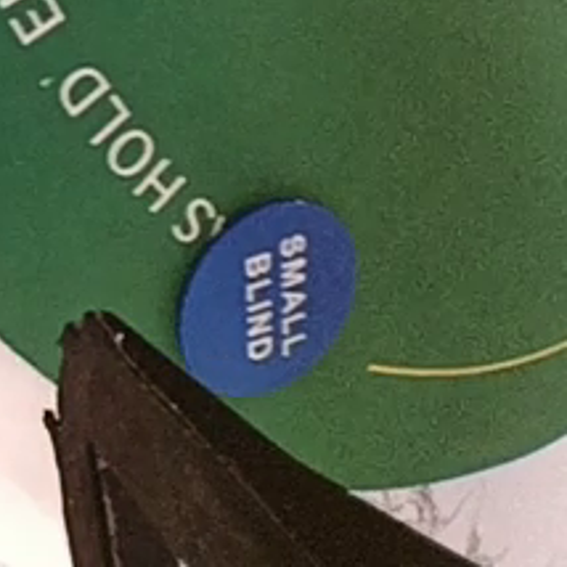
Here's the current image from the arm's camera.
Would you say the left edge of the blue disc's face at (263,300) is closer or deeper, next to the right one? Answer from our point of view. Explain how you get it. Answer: Normal (right, down, forward): x=0.51, y=0.36, z=-0.78
Result: closer
